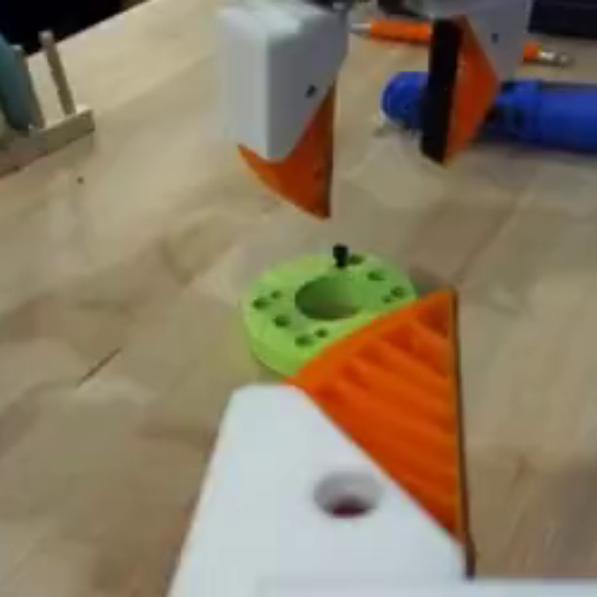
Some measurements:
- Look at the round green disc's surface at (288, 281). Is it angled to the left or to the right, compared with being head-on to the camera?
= to the left
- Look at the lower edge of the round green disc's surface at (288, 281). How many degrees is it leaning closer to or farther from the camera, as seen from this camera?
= closer to the camera by 52 degrees
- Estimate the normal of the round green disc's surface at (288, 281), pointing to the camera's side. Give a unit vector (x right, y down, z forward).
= [-0.09, -0.78, -0.62]
